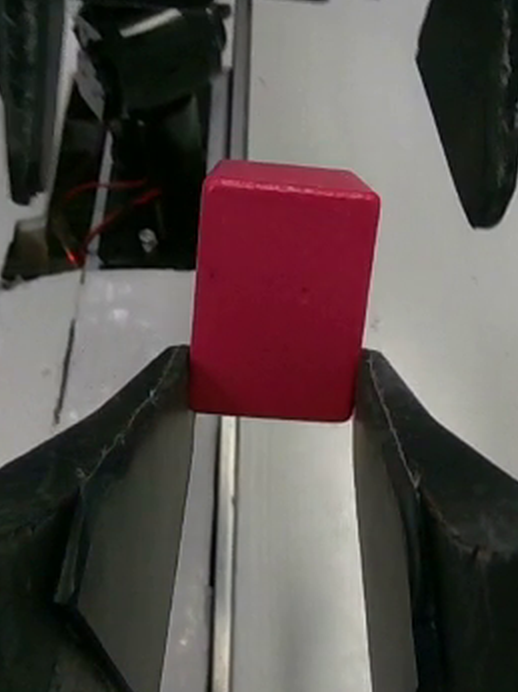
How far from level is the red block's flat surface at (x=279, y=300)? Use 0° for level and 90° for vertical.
49 degrees
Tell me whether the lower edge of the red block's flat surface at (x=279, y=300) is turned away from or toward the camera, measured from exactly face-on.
Away from the camera
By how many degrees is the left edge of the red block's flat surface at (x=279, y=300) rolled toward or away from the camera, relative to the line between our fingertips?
Toward the camera by 2 degrees
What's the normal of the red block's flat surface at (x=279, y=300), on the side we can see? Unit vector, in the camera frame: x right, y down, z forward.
[-0.03, 0.31, -0.95]
